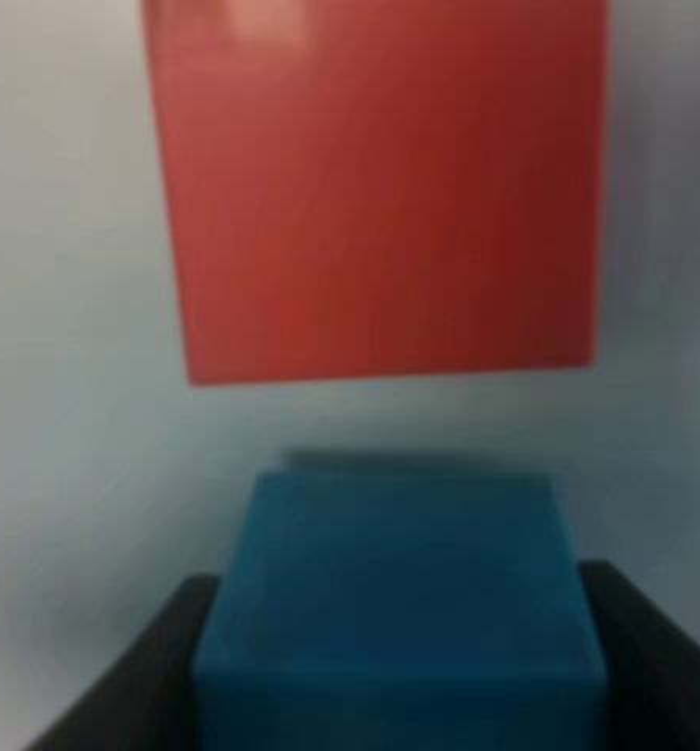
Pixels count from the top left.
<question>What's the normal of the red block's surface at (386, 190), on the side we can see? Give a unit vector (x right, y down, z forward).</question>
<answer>[-0.02, 0.32, -0.95]</answer>
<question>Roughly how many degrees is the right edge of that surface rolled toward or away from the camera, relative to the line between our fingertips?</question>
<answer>3 deg toward</answer>
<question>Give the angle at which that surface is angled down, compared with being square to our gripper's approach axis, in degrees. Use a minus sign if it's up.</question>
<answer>-4</answer>
